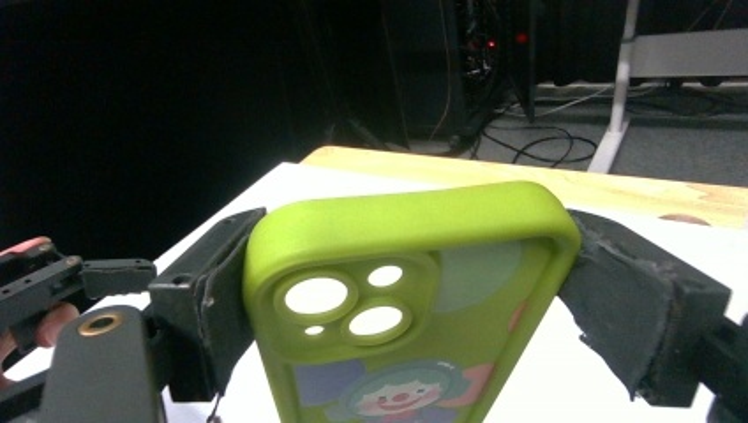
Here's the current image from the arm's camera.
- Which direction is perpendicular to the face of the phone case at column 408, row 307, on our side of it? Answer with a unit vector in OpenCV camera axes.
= [0.18, 0.62, -0.77]
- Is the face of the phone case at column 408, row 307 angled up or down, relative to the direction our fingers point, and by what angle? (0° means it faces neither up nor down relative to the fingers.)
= down by 21°
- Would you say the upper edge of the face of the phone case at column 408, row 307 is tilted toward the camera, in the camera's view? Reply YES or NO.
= YES
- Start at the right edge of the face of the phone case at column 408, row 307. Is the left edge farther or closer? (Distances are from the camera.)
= closer
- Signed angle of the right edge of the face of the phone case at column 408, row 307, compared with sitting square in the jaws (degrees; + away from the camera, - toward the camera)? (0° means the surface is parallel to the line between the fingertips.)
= 10
